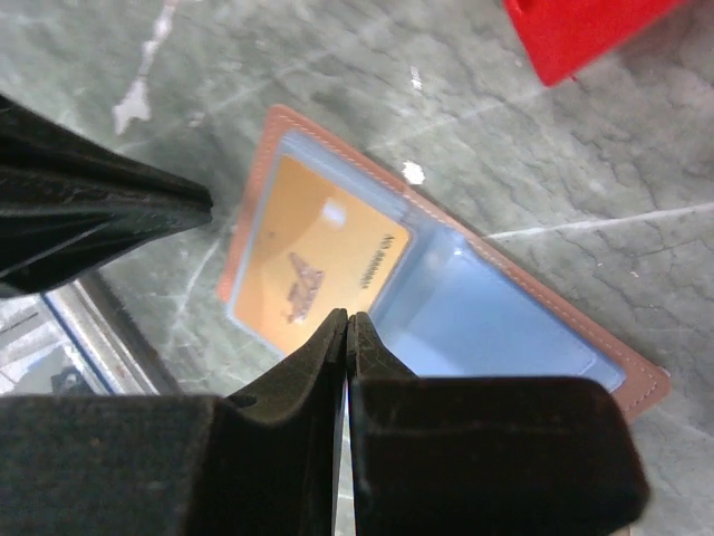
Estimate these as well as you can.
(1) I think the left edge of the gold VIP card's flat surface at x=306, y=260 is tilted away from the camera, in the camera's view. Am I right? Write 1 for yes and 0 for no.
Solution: 1
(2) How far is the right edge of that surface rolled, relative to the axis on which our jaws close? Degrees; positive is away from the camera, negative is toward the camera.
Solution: -27
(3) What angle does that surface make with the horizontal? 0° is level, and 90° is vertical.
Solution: 3 deg.
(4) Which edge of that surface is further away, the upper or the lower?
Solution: Lower.
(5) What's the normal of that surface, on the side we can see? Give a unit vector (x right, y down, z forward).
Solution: [-0.47, 0.38, -0.80]
